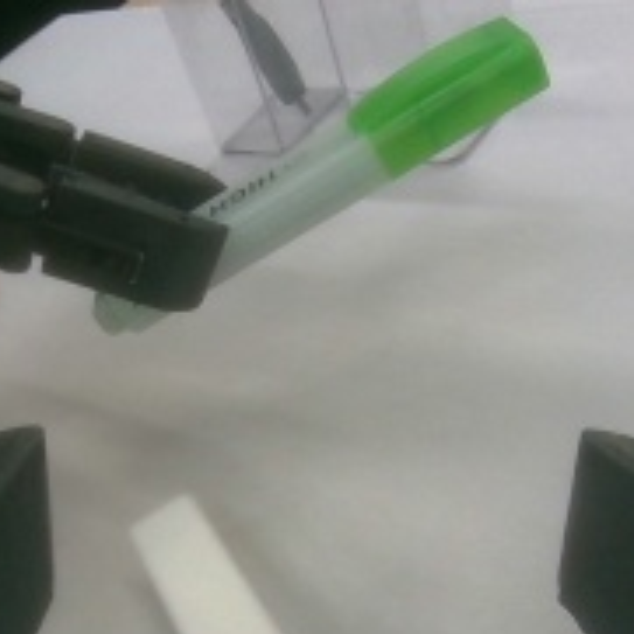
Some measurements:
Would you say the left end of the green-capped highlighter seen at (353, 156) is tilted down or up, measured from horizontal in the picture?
Down

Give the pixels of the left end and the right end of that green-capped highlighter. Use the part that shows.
(198, 260) and (531, 38)

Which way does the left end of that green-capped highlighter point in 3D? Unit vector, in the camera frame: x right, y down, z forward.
x=-0.85, y=0.52, z=0.13

